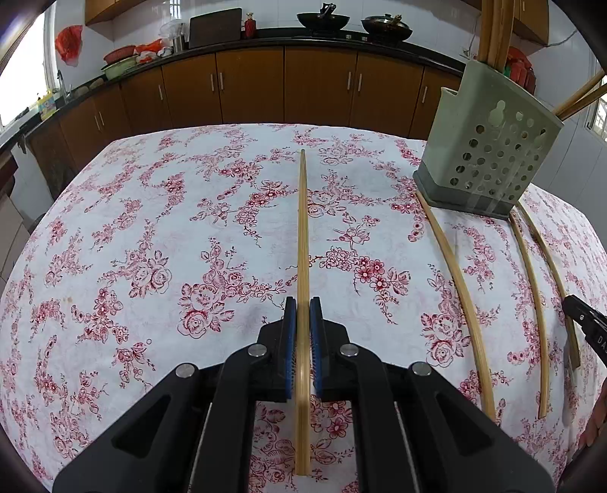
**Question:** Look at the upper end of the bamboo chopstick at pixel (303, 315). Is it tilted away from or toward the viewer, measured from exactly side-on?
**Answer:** away from the viewer

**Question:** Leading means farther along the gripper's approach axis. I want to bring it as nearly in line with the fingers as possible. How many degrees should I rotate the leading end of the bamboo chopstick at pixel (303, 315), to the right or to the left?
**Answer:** 0 deg

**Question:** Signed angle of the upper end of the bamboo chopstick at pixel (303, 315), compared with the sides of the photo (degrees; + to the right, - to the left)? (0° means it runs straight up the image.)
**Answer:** 0

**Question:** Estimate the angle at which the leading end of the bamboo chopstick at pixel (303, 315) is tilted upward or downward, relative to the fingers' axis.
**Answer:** upward by 36 deg

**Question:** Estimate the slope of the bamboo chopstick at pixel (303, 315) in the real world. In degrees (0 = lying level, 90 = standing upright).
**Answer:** 0 deg

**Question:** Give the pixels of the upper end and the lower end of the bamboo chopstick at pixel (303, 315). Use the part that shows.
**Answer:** (303, 149) and (303, 476)

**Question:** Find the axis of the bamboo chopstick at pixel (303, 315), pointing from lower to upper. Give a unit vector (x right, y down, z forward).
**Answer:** [0.00, -0.78, 0.62]

